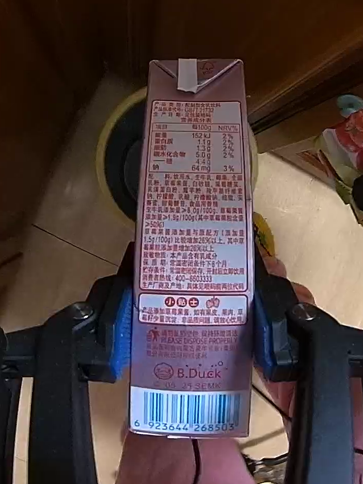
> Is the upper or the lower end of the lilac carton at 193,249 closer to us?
the lower end
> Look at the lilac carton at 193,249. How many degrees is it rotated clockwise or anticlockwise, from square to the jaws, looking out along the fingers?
clockwise by 3°
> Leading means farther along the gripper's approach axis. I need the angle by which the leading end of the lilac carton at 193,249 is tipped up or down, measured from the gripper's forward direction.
up by 54°
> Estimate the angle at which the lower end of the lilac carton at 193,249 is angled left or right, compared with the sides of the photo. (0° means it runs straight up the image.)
left by 2°
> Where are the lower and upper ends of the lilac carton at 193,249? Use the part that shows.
186,436 and 198,58
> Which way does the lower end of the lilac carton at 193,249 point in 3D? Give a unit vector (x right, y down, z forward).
x=-0.04, y=0.99, z=-0.14
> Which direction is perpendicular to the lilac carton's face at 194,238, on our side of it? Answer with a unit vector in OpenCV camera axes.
x=-0.02, y=-0.15, z=-0.99
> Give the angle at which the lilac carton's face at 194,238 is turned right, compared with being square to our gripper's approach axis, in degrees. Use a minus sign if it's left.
-1
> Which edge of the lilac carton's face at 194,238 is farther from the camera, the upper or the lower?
the upper edge
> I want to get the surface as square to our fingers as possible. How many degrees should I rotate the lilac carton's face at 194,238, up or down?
turn it down by 36°
